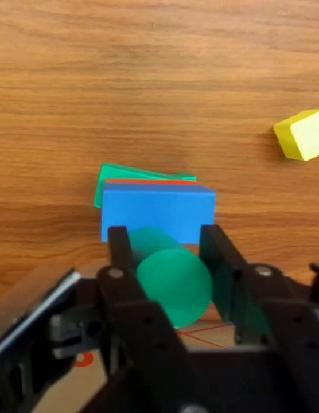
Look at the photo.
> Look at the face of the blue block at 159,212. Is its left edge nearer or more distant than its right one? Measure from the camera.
nearer
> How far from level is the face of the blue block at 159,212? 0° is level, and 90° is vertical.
1 degree
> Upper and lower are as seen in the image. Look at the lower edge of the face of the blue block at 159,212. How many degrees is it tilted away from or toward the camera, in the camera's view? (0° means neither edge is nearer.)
11 degrees away
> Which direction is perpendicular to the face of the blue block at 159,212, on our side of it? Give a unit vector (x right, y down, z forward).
x=0.14, y=0.17, z=-0.98
